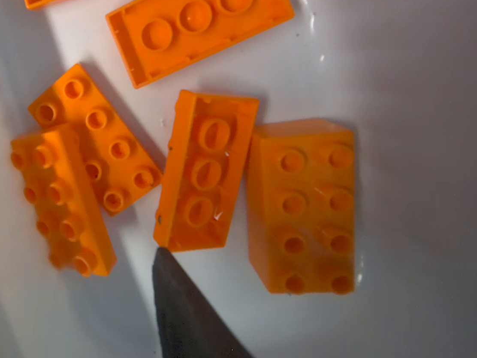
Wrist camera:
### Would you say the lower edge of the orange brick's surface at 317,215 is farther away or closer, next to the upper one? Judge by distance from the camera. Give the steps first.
Normal (right, down, forward): x=0.35, y=0.32, z=-0.88
Result: Farther away

